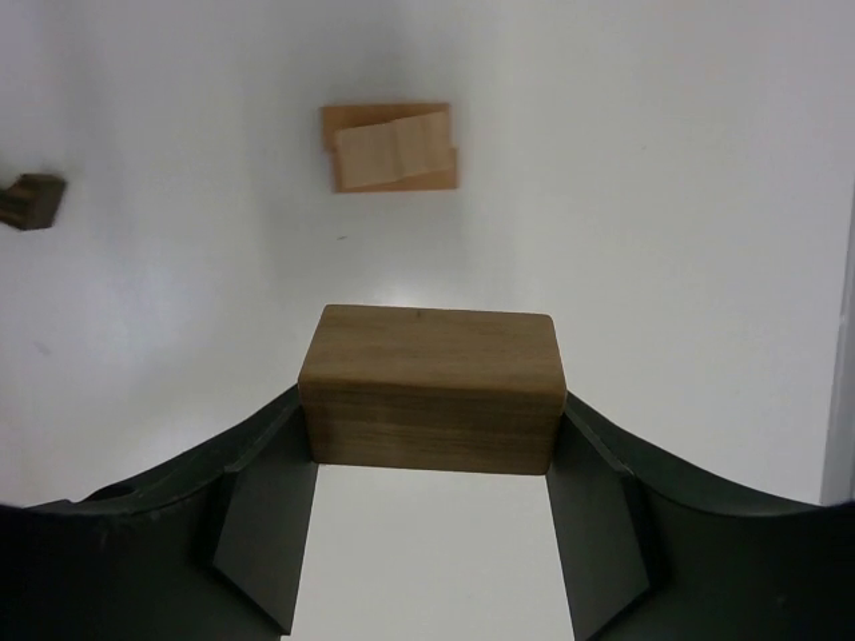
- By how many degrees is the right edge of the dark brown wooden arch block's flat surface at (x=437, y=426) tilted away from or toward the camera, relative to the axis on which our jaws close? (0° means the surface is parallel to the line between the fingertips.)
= Toward the camera by 2°.
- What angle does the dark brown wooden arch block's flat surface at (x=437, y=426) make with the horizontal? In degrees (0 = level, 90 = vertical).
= 22°.
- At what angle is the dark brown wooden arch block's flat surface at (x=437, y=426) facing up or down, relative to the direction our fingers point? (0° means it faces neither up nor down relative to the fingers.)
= Up by 15°.
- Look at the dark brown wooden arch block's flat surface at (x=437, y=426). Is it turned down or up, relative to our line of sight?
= Down.
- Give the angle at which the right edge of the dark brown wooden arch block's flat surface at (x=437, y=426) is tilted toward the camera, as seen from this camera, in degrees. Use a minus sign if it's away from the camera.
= 2
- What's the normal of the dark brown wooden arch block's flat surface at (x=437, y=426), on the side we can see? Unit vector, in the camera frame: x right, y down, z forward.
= [-0.04, 0.55, -0.83]
